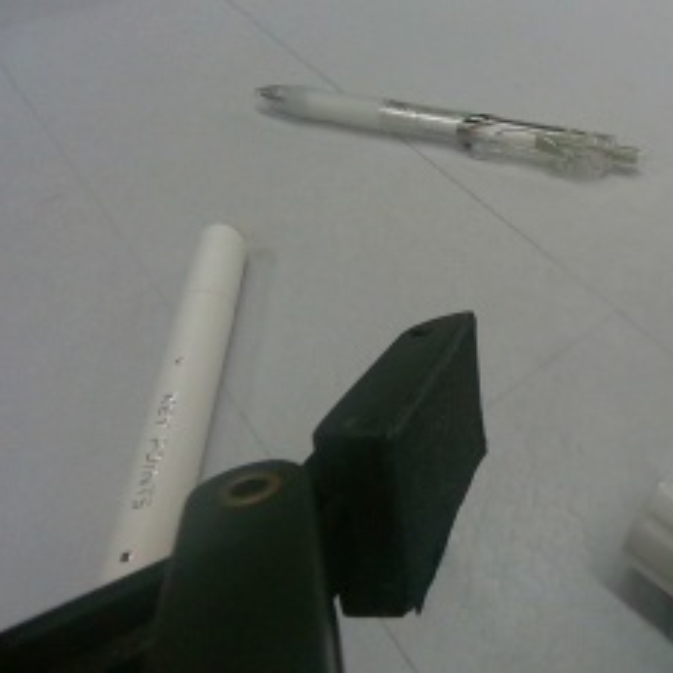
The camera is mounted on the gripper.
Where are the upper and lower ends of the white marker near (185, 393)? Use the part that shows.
(229, 226) and (135, 580)
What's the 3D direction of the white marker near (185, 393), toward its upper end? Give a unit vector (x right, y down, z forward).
[0.06, -0.76, 0.64]
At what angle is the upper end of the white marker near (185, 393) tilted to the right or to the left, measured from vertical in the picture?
15° to the right
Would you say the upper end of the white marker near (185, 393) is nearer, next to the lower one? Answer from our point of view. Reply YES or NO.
NO
